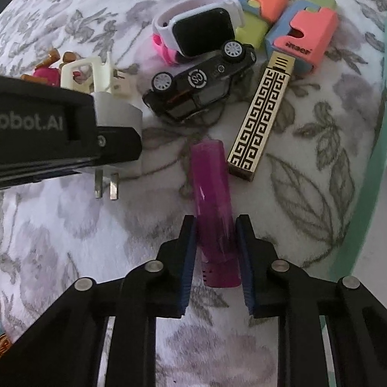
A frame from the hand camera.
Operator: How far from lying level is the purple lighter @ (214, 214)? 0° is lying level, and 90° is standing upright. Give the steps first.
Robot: Ends: upper (204, 140); lower (225, 288)
Axis, lower to upper (right, down, forward): [-0.12, -0.98, 0.14]
Up: [-0.22, -0.14, -0.97]
Result: 2°
